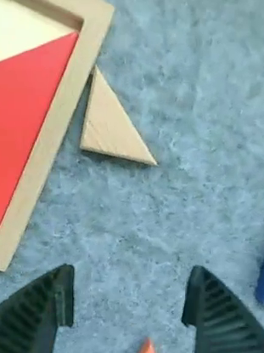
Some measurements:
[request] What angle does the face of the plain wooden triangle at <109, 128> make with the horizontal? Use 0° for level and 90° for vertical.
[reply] 1 degree
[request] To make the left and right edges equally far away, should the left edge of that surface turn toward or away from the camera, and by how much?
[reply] turn it away from the camera by 5 degrees
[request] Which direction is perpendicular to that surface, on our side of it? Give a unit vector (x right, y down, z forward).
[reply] x=0.14, y=0.05, z=-0.99
